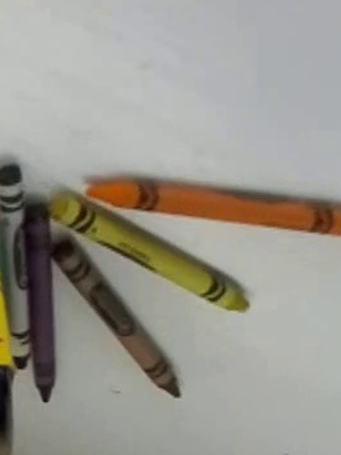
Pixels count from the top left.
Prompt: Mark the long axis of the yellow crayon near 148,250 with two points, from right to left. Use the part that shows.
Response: 249,305 and 51,199

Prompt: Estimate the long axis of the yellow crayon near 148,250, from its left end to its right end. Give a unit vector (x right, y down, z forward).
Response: [0.74, 0.45, 0.50]

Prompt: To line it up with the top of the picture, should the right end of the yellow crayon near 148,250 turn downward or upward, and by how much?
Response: Turn it up by 28°

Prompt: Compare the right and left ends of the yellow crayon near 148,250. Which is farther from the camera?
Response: Right

